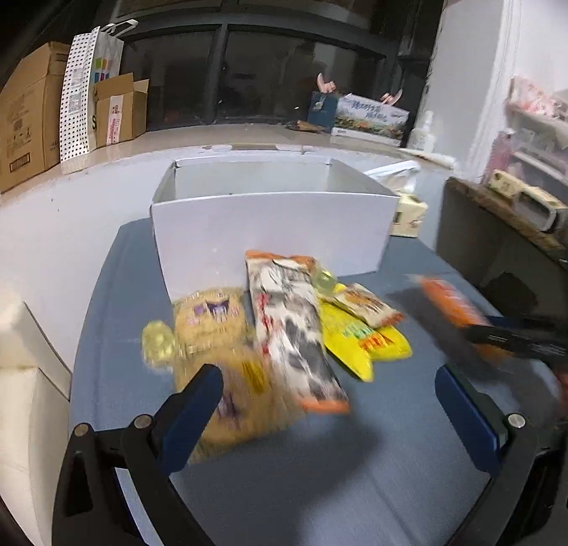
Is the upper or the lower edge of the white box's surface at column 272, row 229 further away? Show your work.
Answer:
Normal (right, down, forward): [0.30, 0.59, -0.75]
Result: lower
